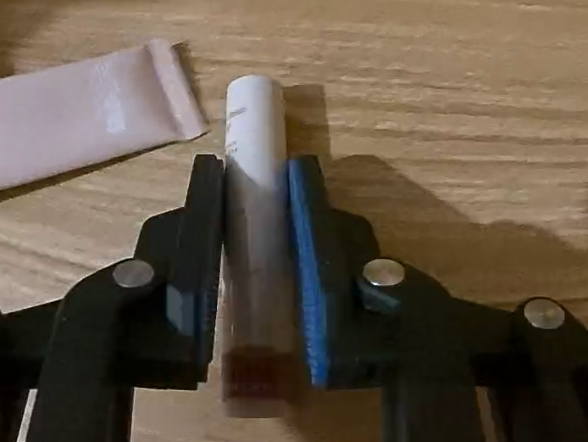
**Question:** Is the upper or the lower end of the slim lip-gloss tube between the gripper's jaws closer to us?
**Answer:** lower

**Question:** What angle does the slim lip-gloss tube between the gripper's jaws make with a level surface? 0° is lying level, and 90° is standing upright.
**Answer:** 1 deg

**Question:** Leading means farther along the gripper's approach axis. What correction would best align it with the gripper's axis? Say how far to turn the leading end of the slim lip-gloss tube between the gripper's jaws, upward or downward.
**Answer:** turn it 38 deg down

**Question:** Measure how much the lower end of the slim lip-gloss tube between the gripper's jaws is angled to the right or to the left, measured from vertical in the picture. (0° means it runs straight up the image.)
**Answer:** 2 deg right

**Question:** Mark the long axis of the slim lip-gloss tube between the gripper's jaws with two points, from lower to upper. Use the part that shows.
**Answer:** x=262, y=417 and x=253, y=75

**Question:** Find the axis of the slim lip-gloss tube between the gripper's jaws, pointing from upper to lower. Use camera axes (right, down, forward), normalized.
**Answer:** x=0.06, y=0.95, z=-0.30

